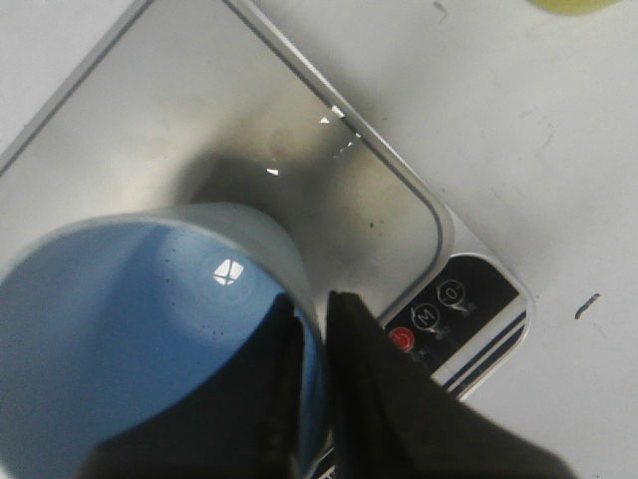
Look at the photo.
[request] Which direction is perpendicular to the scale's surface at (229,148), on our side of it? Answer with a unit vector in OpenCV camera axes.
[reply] [0.03, 0.21, -0.98]
